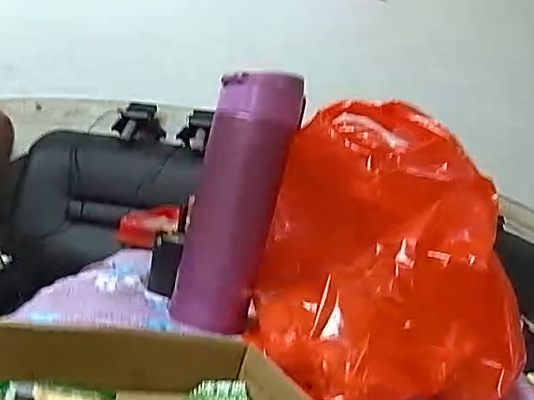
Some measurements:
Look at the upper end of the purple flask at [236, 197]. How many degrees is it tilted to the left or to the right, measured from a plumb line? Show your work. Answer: Ends: upper [270, 68]; lower [201, 328]
Axis, lower to upper (right, down, forward): [0.27, -0.96, 0.06]
Up: [0.24, -0.97, -0.10]
Result: to the right by 3 deg
